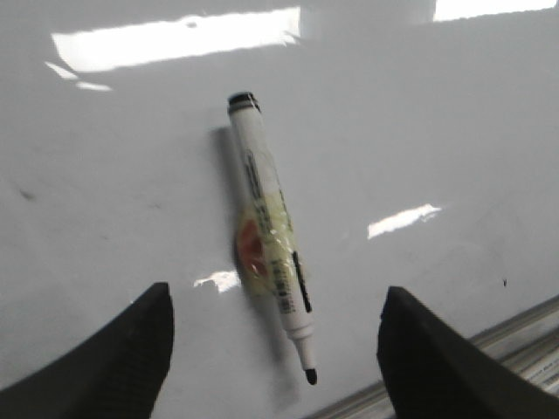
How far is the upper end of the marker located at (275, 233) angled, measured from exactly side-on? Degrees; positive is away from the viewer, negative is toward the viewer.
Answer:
6
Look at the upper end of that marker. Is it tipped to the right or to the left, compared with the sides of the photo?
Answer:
To the left.
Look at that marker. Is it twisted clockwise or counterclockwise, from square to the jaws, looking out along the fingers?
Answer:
Counterclockwise.
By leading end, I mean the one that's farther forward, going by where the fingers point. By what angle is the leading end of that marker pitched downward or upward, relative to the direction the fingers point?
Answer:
Upward by 58°.
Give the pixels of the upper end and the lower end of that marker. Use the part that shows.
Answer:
(240, 93) and (313, 384)
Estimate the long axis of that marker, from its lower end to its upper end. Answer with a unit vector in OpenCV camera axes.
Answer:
x=-0.25, y=-0.96, z=0.15
